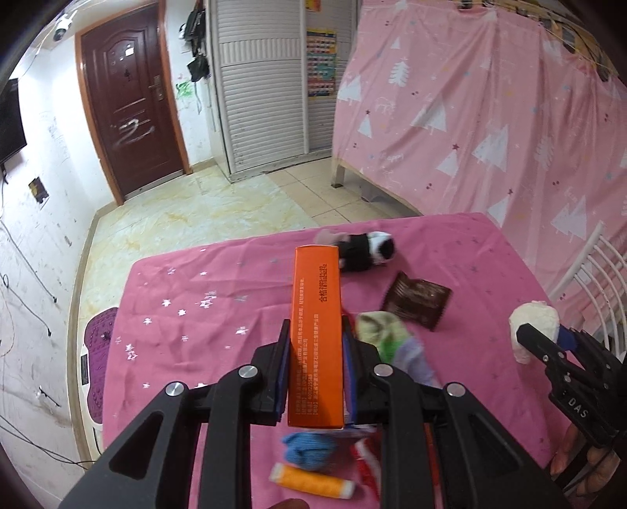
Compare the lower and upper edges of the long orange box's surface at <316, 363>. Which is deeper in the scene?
Upper.

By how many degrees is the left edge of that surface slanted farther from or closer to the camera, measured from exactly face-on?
0°.

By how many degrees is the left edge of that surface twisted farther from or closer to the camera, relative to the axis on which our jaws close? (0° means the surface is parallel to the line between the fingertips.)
Farther by 1°.

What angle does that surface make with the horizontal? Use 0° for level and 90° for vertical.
6°.

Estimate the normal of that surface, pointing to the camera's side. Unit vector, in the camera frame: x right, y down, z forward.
[-0.01, -0.63, -0.78]

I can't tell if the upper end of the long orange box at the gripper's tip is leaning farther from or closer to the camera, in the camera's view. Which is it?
Farther.

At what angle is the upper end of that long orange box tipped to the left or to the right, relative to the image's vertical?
0°.

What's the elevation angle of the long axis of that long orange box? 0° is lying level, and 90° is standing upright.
4°.

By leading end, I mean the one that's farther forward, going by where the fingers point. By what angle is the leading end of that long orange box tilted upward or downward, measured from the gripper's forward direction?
Up by 37°.

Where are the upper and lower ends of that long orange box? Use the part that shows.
<316, 245> and <317, 428>

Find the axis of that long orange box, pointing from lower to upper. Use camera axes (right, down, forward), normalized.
[0.00, -0.76, 0.65]

